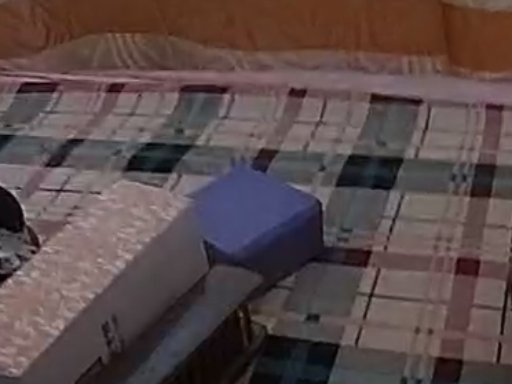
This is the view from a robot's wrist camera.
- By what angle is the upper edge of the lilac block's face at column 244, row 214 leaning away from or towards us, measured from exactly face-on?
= 55 deg away
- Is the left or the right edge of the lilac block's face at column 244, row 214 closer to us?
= right
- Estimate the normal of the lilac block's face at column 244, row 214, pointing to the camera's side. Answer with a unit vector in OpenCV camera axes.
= x=-0.08, y=-0.83, z=-0.55
